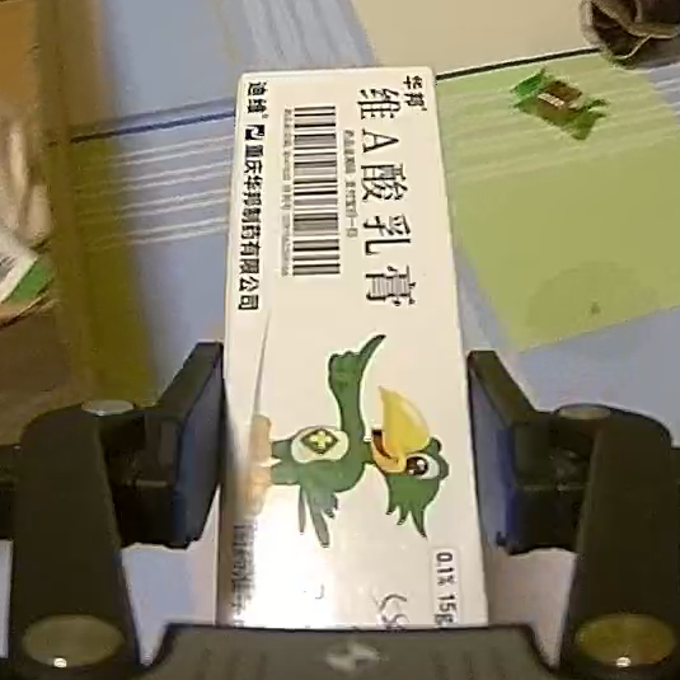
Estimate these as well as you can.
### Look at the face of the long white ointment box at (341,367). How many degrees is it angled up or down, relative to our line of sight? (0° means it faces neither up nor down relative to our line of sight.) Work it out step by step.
Normal (right, down, forward): (-0.03, -0.45, -0.89)
Result: up by 25 degrees

